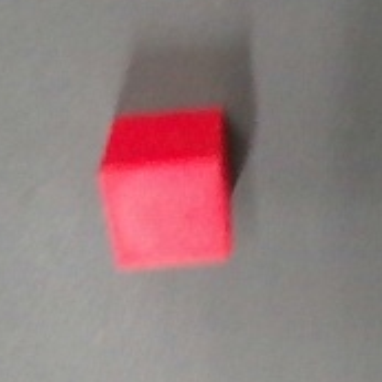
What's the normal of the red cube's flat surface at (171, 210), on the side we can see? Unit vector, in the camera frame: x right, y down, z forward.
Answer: x=-0.06, y=0.48, z=-0.87
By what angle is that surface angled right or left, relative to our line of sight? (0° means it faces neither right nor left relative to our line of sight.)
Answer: left by 5 degrees
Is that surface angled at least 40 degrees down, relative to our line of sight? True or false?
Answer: false
